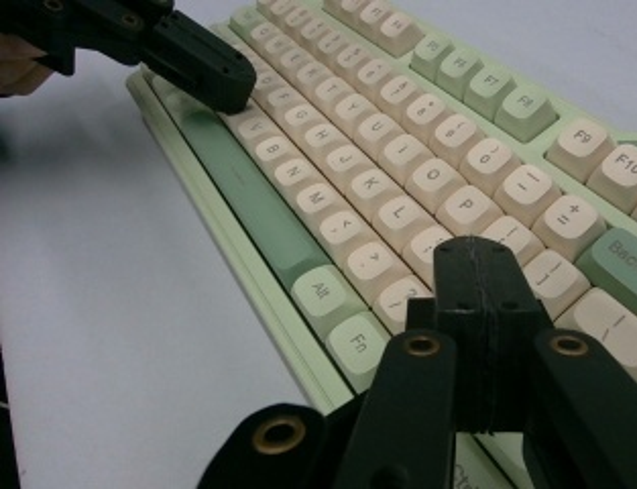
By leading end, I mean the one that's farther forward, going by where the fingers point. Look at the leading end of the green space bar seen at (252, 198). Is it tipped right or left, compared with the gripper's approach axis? left
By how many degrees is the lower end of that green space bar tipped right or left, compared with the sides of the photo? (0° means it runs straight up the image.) 35 degrees right
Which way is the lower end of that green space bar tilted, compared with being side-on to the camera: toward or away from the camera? toward
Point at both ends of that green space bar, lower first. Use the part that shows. (308, 276) and (190, 110)
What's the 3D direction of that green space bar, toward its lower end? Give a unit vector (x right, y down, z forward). [0.46, 0.61, -0.65]
